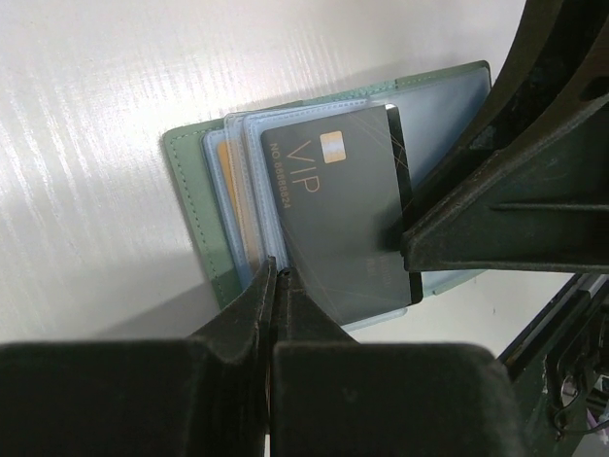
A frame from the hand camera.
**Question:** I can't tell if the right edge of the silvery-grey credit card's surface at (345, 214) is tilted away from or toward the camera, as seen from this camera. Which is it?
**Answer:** away

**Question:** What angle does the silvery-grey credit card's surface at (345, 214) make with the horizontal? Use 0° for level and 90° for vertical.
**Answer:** 24 degrees

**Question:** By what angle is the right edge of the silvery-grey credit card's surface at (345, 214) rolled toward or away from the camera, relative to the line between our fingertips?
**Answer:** away by 13 degrees

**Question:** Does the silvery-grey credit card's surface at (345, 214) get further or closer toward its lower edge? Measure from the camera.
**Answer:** further

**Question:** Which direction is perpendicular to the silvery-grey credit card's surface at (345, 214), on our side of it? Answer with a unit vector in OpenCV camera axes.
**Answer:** [0.23, 0.17, -0.96]

